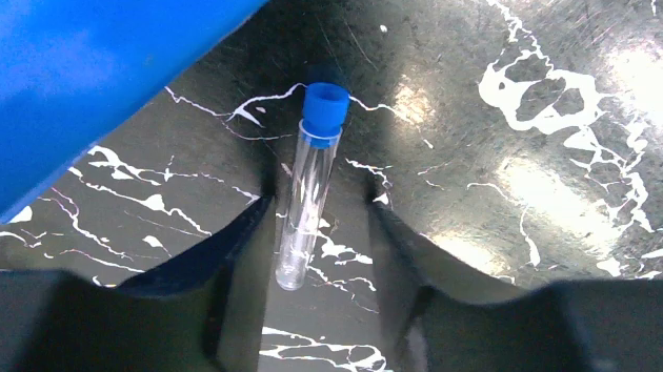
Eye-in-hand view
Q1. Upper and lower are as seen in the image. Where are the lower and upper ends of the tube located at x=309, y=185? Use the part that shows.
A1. x=288, y=290 and x=329, y=83

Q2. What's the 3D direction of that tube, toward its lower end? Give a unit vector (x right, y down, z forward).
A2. x=-0.17, y=0.68, z=0.71

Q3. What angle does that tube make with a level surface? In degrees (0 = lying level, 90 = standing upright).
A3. 7 degrees

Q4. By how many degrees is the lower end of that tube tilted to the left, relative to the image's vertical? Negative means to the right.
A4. 11

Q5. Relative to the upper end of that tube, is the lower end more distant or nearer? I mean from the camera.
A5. more distant

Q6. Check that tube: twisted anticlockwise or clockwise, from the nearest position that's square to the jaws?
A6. clockwise

